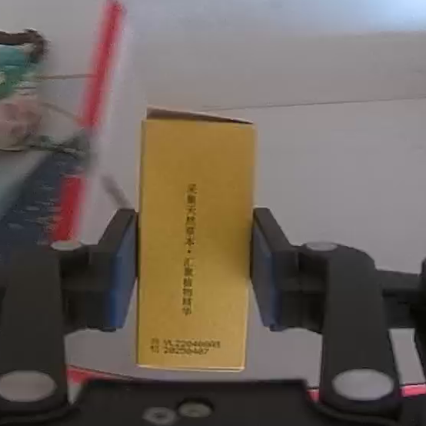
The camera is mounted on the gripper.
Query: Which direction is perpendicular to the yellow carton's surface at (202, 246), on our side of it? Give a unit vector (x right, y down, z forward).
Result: x=0.09, y=0.11, z=-0.99
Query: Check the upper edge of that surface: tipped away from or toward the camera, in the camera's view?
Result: Toward the camera.
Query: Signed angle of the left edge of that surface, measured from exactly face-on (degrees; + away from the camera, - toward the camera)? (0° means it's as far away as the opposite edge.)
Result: -4
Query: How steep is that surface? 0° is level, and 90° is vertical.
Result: 36°.
